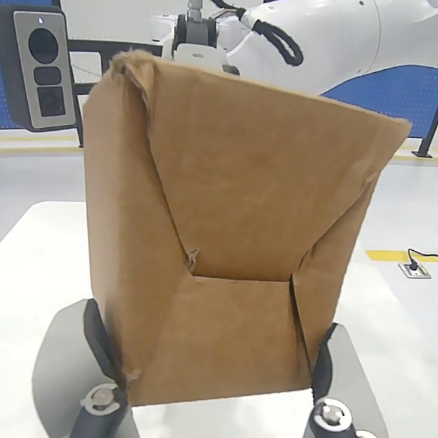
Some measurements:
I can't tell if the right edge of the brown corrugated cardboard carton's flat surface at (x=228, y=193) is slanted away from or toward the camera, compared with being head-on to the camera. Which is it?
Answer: Away from the camera
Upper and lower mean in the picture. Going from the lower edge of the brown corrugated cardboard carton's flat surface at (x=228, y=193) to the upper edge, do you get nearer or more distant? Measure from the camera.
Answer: Nearer
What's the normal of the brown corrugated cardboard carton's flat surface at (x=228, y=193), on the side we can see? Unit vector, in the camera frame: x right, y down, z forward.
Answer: [0.23, 0.28, -0.93]
